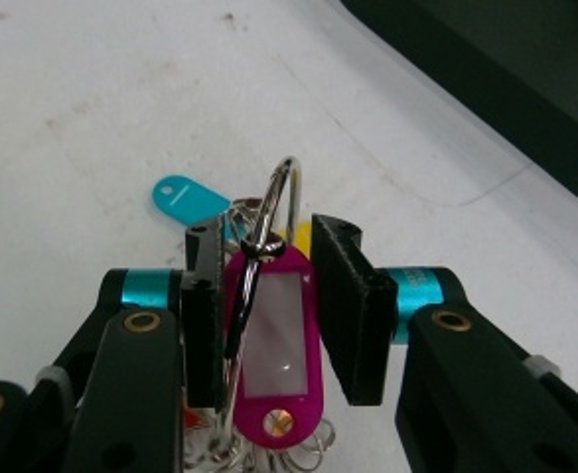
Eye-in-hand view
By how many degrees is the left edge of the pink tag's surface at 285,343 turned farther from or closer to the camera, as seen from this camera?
6 degrees closer.

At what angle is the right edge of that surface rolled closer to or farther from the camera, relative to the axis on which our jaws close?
2 degrees closer.

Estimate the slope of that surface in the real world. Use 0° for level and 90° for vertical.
16 degrees.

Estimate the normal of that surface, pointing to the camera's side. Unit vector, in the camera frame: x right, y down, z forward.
[0.11, -0.14, -0.98]

